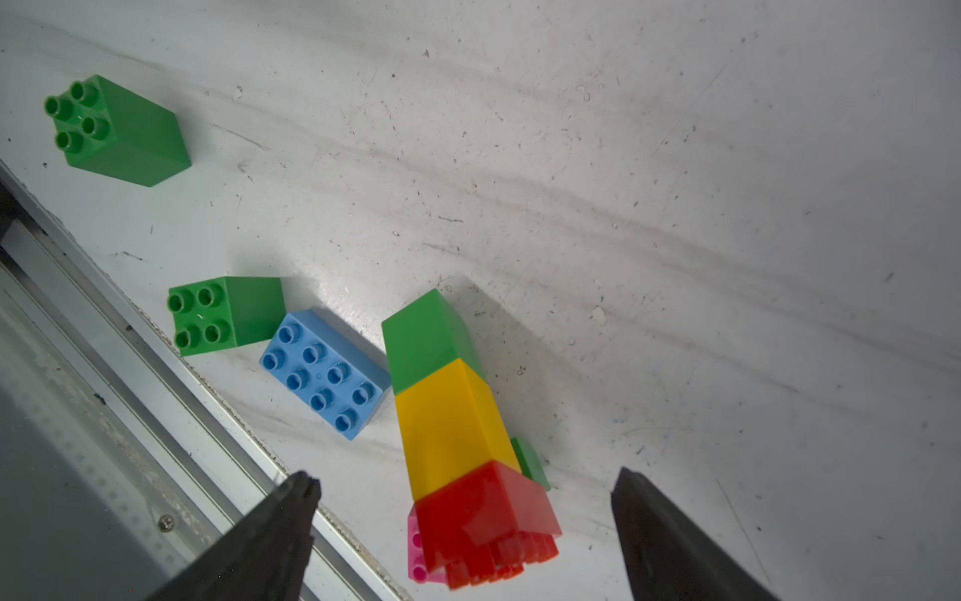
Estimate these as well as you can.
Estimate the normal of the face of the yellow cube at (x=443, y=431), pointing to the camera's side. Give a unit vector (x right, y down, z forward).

x=-0.33, y=-0.54, z=-0.77

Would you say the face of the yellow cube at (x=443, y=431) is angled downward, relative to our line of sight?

no

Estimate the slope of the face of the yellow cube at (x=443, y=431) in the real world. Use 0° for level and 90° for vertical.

39°

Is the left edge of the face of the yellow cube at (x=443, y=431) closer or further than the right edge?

further

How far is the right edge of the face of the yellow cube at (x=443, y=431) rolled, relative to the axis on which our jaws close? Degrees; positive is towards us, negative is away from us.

21

